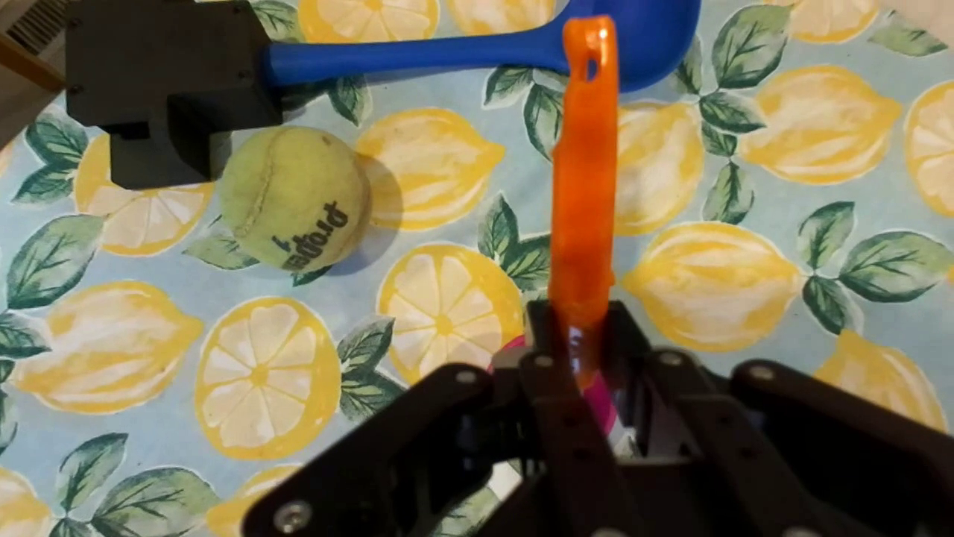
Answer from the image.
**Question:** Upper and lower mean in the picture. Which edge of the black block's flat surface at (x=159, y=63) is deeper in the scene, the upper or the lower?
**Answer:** the upper edge

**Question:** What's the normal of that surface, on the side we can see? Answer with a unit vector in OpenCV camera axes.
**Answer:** (0.03, -0.15, -0.99)

